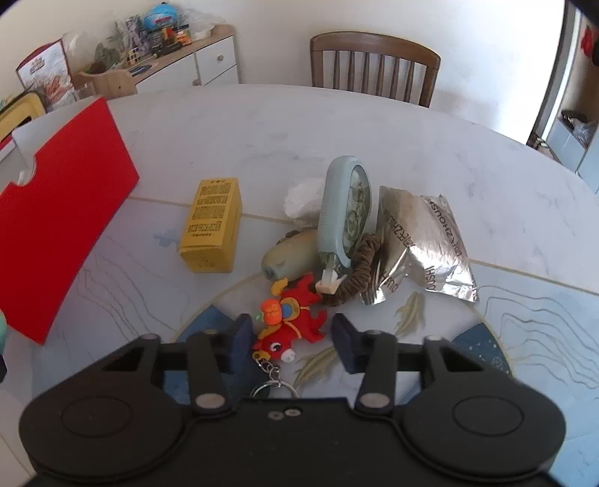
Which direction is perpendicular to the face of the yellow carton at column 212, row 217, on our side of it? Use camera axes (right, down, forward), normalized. (-0.03, -0.62, -0.79)
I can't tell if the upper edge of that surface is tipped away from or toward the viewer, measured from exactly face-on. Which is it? Away.
